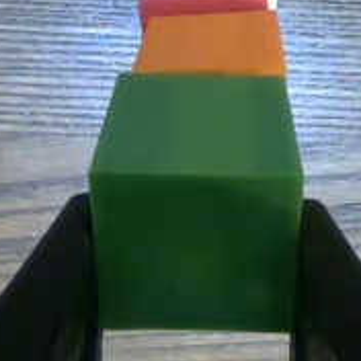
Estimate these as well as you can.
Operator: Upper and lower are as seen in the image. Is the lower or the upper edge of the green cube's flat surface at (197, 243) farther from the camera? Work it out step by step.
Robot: Normal (right, down, forward): x=-0.08, y=0.43, z=-0.90
Result: Lower.
